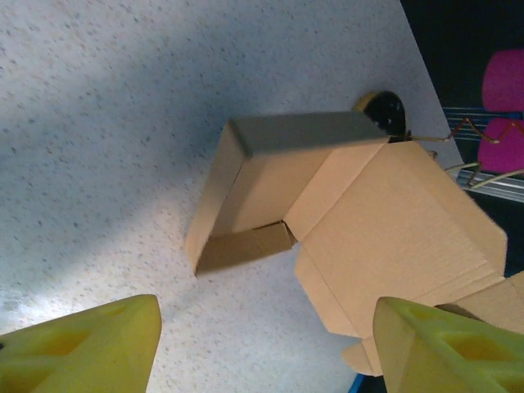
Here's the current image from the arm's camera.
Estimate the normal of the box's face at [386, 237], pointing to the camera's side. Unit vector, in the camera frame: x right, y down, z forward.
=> x=-0.81, y=0.20, z=-0.55
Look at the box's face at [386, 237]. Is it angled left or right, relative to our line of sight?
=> left
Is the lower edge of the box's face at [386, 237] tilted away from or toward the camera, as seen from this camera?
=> away
